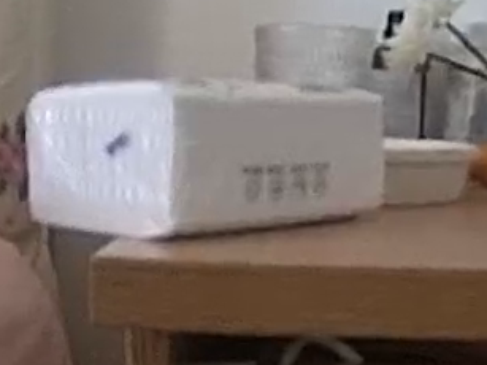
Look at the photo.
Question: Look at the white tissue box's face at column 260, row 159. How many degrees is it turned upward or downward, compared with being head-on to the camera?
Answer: 2 deg downward

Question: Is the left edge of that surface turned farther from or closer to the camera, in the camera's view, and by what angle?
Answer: 49 deg closer to the camera

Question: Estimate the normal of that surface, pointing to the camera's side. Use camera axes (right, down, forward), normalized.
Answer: [0.74, 0.04, -0.67]

